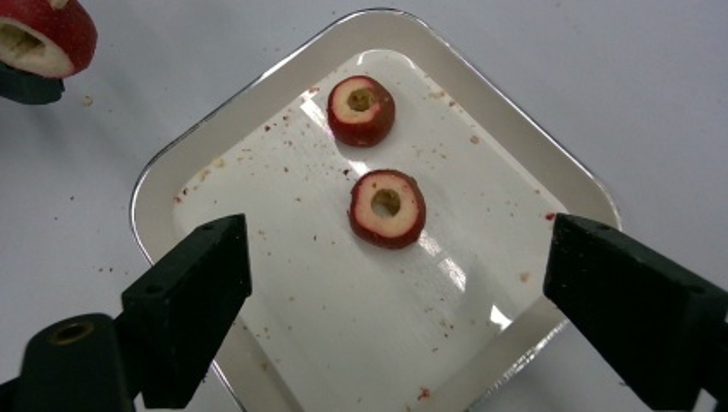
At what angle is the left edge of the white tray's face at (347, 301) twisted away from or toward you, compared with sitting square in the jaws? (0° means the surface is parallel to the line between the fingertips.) 6 degrees away from me
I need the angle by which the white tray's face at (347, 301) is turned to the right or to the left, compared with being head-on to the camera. 8 degrees to the left
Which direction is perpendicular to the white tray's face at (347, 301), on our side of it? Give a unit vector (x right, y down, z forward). (-0.09, -0.26, -0.96)
